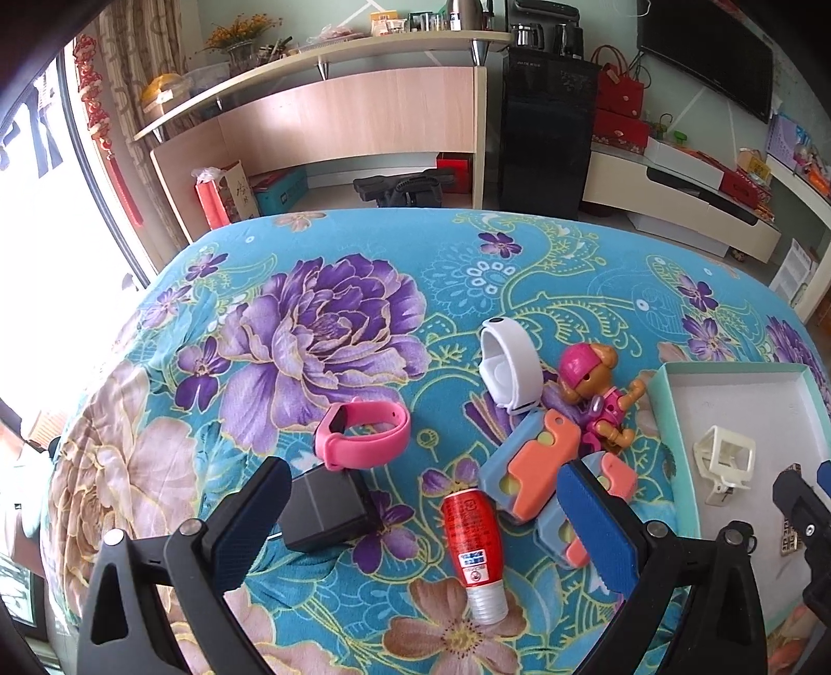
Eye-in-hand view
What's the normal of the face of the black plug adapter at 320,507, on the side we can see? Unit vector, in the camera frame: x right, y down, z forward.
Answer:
x=-0.18, y=-0.61, z=-0.77
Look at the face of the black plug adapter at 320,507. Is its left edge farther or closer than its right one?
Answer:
Farther
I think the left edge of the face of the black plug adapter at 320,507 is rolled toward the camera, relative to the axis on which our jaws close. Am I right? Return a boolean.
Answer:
False
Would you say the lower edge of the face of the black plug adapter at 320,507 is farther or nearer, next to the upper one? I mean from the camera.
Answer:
Nearer
